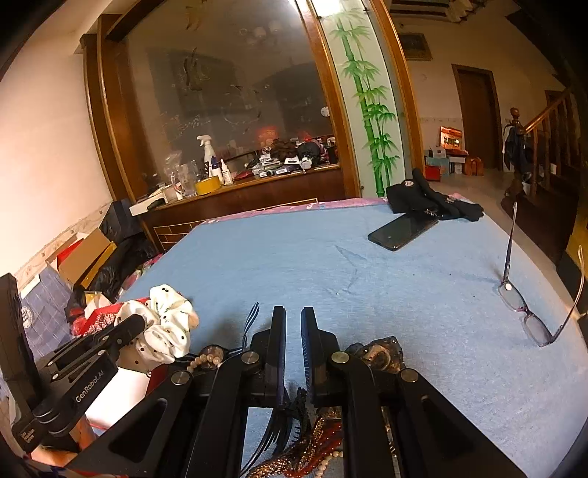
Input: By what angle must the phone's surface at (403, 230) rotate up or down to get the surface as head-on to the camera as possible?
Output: Turn it 61 degrees down
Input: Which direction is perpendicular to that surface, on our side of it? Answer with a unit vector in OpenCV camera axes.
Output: [-0.23, -0.85, -0.47]
